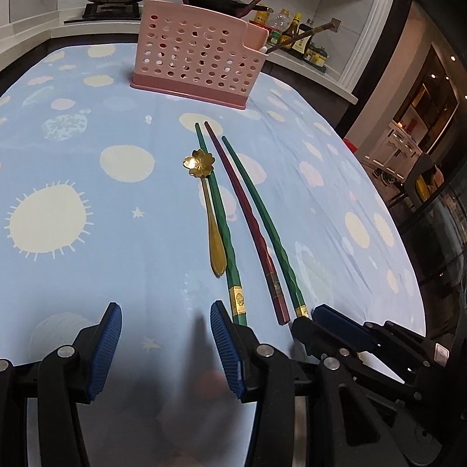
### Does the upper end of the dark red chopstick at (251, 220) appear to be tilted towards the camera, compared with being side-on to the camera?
no

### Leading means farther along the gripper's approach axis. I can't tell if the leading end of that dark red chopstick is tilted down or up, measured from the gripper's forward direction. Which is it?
up

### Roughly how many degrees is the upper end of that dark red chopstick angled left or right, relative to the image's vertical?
21 degrees left

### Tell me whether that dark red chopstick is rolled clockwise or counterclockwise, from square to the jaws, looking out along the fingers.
counterclockwise

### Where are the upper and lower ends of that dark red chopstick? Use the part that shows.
(205, 121) and (284, 324)

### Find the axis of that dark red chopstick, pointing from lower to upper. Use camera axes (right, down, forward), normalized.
x=-0.28, y=-0.84, z=0.46

